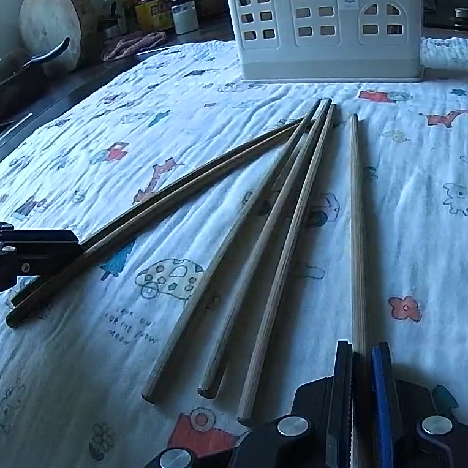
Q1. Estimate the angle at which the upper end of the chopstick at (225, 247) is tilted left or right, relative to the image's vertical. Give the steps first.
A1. Ends: upper (322, 103); lower (145, 399)
Result: right by 31 deg

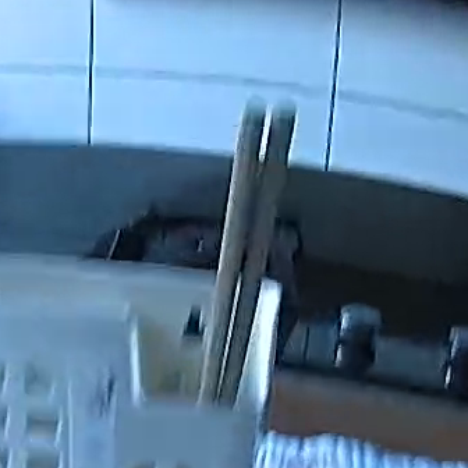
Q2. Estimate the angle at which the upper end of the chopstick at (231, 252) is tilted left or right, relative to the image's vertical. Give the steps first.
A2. Ends: upper (256, 101); lower (203, 403)
Result: right by 10 deg

